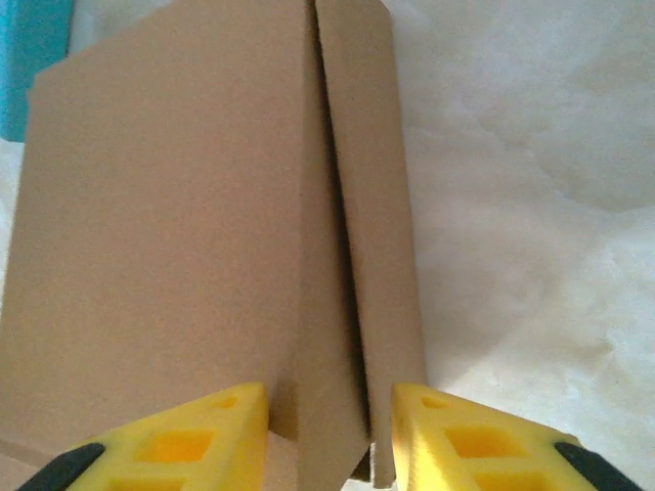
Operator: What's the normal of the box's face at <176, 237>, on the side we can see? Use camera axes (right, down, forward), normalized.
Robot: [-0.51, -0.09, -0.86]
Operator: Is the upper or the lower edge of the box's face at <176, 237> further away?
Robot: The upper edge.
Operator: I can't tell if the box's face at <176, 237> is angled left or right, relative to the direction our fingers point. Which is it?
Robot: Left.
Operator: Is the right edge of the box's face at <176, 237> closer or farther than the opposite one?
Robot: Closer.
